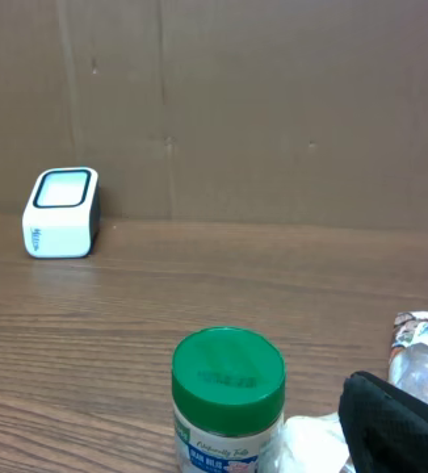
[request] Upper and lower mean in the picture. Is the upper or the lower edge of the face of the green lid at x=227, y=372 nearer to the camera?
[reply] lower
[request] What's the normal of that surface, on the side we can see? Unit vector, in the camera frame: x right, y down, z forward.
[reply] x=-0.03, y=-0.87, z=-0.50
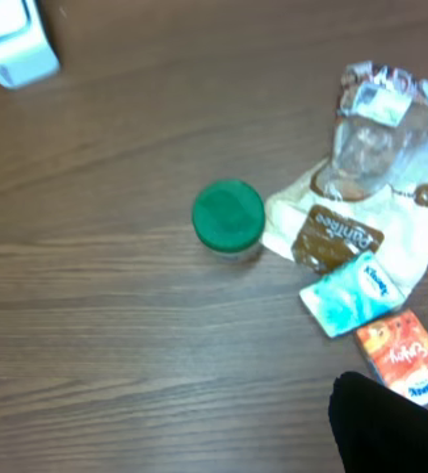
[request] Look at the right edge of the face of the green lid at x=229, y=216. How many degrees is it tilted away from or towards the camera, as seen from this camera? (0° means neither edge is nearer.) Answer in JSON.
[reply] {"direction": "towards", "degrees": 3}
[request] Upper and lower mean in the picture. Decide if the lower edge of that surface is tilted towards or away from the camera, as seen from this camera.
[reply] towards
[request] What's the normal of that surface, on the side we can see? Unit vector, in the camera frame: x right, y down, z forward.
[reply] x=-0.08, y=-0.17, z=-0.98
